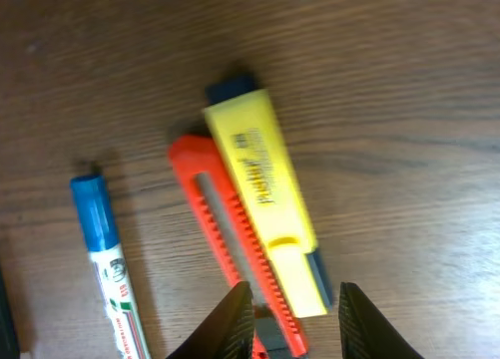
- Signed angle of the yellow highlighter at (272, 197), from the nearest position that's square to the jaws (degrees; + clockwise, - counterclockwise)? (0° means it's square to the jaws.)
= -20
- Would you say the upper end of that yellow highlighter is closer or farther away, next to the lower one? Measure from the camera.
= closer
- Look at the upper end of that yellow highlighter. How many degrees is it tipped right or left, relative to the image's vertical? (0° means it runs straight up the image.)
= 22° left
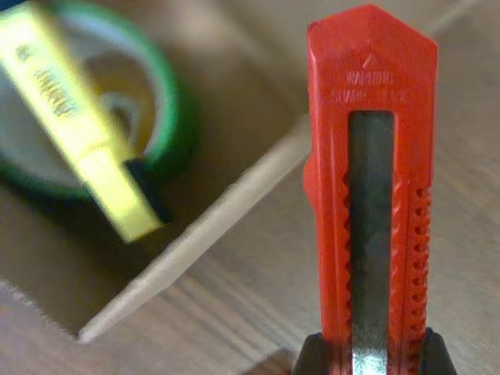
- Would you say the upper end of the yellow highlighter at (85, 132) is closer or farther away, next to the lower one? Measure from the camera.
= farther away
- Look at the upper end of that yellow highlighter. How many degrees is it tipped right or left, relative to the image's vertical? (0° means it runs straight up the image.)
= 32° left
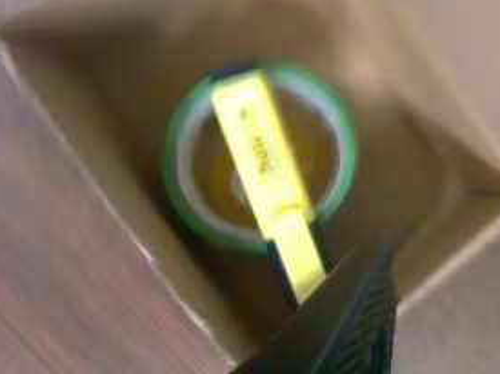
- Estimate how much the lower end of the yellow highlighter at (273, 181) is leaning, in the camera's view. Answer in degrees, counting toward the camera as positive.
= 1
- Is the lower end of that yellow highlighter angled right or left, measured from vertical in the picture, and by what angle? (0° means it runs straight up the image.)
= 19° right
